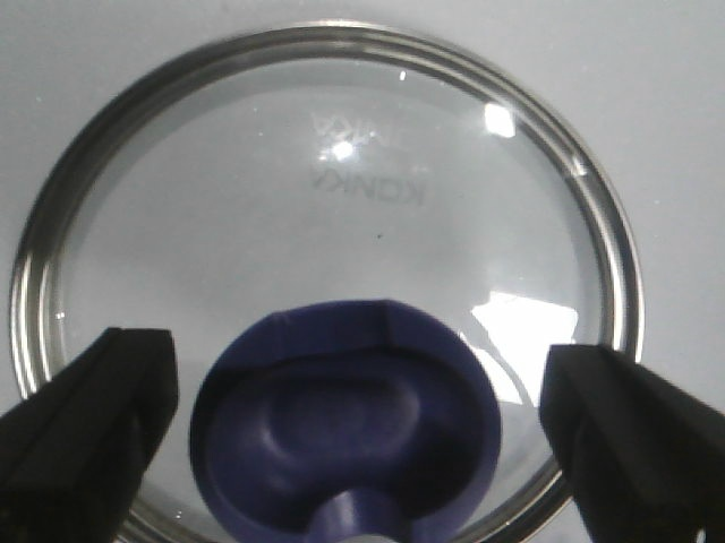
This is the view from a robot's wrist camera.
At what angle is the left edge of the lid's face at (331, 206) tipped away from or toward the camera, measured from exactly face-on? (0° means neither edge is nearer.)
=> 1 degree toward
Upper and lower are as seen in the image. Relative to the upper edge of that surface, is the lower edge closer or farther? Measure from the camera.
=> farther
